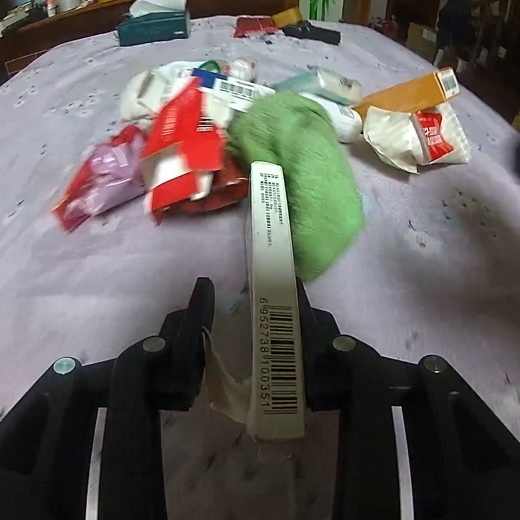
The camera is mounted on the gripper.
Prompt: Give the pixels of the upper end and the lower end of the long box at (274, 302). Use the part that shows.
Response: (265, 161) and (280, 441)

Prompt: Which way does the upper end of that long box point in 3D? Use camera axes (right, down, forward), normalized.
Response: [-0.03, -0.82, 0.57]

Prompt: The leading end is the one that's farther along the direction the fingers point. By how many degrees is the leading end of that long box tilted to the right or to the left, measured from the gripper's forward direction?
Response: 0 degrees

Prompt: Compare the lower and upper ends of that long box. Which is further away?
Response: the upper end

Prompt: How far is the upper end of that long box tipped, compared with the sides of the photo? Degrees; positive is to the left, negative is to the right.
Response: 3

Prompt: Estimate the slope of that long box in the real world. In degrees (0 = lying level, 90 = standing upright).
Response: 0 degrees

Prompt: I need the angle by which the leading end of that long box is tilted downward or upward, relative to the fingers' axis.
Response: upward by 30 degrees

